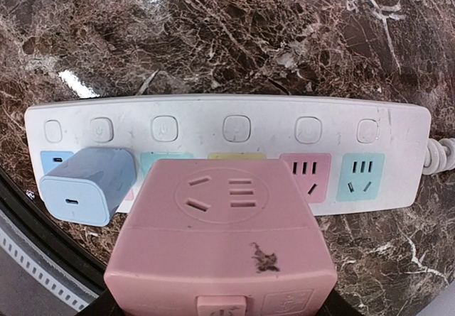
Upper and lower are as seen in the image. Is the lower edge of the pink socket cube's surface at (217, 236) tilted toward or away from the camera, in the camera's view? toward
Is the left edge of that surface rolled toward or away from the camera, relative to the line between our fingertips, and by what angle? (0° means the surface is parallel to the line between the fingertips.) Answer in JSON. {"direction": "toward", "degrees": 1}
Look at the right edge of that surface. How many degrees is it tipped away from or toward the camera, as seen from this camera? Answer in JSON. {"direction": "away", "degrees": 1}
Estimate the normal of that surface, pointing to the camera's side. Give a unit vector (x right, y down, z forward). x=0.03, y=-0.87, z=-0.49
